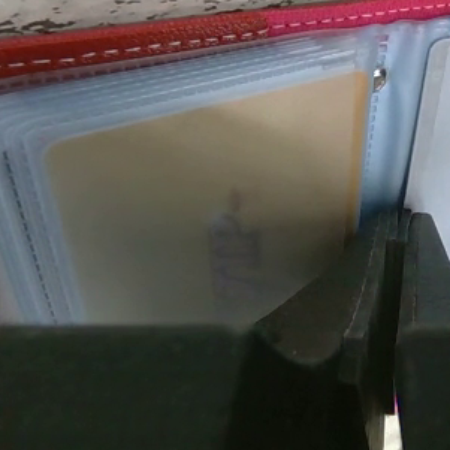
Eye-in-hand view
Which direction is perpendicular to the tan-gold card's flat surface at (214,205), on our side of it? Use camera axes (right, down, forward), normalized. x=0.39, y=0.57, z=-0.72
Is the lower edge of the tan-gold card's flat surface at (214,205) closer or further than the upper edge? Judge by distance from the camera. Further
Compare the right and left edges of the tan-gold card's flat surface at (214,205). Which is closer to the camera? Left
